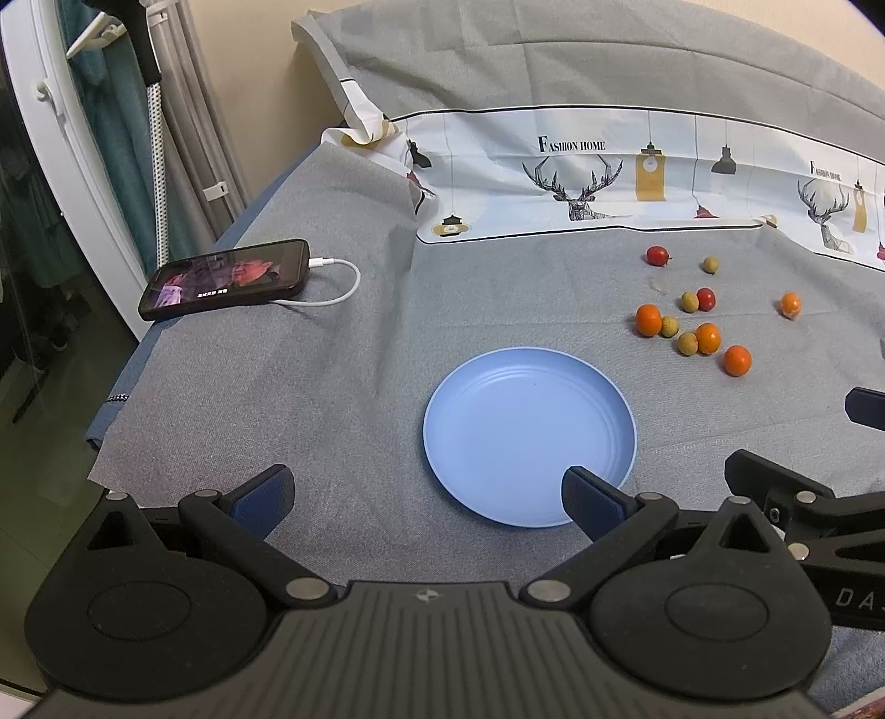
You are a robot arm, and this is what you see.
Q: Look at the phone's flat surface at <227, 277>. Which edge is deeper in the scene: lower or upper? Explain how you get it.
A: Normal (right, down, forward): [0.05, -0.66, -0.75]
Result: The upper edge.
